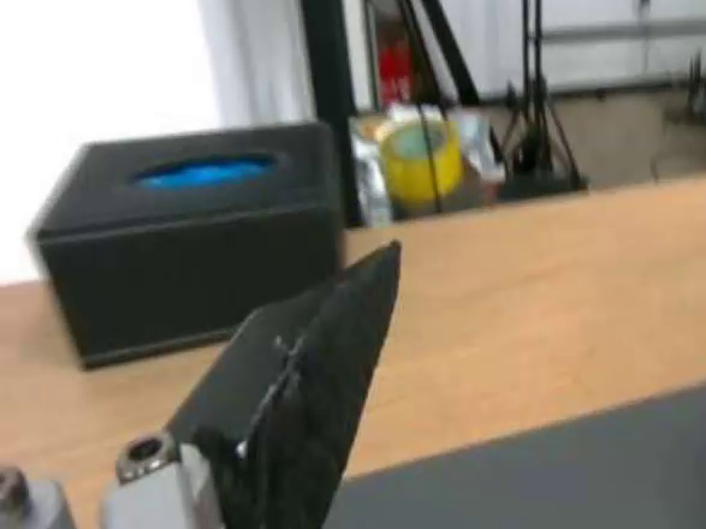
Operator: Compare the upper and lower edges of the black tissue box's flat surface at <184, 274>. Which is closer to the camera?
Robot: Upper
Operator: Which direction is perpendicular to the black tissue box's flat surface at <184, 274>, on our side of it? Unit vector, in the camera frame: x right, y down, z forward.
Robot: x=0.06, y=0.50, z=-0.86
